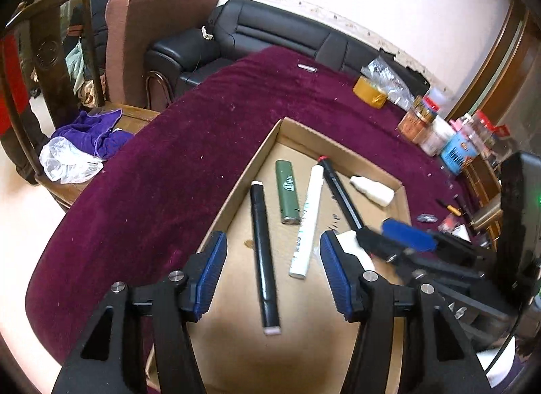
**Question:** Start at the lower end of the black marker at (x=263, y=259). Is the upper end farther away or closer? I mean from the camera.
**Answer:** farther away

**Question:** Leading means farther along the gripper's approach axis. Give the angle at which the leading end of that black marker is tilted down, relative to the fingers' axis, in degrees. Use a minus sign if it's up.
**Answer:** -38

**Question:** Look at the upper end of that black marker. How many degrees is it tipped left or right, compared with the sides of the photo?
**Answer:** left by 6°

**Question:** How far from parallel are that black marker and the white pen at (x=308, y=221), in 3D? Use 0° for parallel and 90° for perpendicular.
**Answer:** 22°

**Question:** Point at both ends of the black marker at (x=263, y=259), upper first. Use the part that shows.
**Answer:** (x=255, y=181) and (x=273, y=335)

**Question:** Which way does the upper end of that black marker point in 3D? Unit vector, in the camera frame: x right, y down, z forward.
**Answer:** [-0.12, -0.84, 0.53]

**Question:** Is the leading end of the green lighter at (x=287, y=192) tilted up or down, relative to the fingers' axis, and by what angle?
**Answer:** up by 39°

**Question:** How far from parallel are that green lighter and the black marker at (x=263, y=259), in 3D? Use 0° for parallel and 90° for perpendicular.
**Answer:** 3°

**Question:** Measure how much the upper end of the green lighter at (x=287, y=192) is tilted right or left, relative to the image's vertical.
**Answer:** left by 8°

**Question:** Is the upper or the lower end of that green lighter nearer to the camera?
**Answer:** the lower end

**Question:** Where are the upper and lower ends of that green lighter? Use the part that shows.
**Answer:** (x=282, y=159) and (x=291, y=225)

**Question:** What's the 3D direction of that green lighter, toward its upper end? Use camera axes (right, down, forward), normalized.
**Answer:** [-0.06, -0.84, 0.53]

